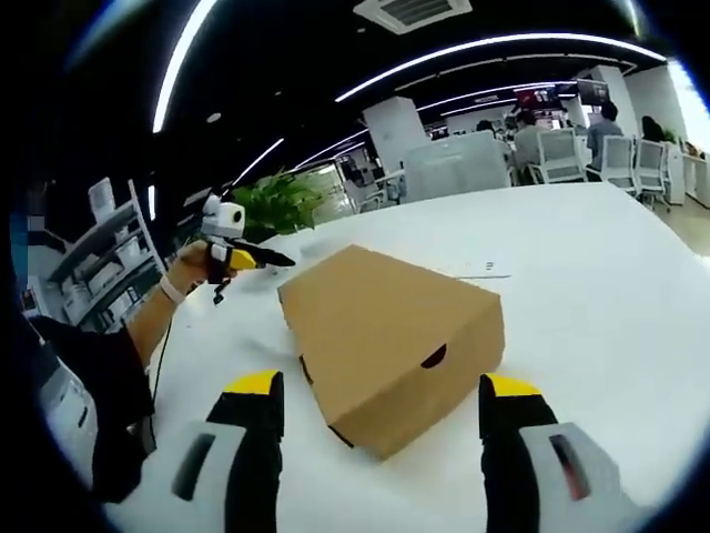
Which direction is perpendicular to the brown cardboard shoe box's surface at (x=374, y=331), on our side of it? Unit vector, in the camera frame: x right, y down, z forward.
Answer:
(-0.39, -0.85, -0.36)
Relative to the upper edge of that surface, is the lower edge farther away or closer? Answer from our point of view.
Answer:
closer
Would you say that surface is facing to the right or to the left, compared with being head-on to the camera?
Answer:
to the left
